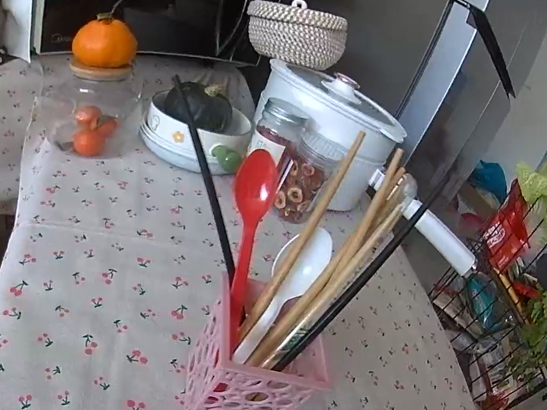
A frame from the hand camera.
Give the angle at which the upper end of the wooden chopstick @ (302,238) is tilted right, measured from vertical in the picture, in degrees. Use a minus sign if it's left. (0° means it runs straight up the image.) 31
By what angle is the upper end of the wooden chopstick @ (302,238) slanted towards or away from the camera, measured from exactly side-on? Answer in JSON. {"direction": "away", "degrees": 1}
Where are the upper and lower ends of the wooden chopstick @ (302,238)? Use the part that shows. (363,131) and (235,344)
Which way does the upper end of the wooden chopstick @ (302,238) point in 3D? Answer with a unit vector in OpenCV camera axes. [0.51, -0.86, 0.05]
